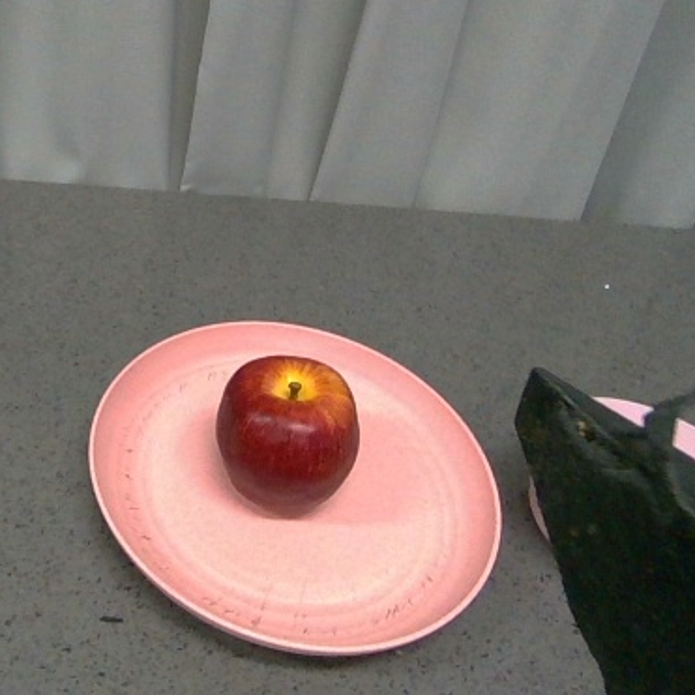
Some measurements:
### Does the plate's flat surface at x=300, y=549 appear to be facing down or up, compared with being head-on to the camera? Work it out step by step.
Normal (right, down, forward): (0.23, -0.72, -0.66)
Result: Up

